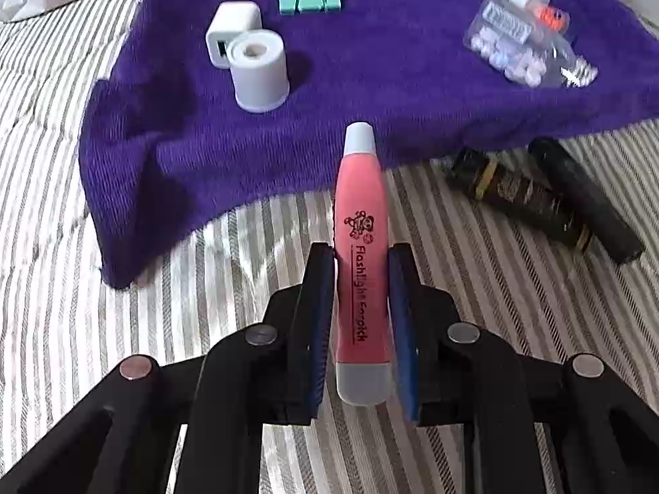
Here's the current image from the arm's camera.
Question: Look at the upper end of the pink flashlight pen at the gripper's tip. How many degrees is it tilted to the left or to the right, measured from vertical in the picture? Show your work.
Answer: Ends: upper (358, 122); lower (365, 405)
Result: 1° left

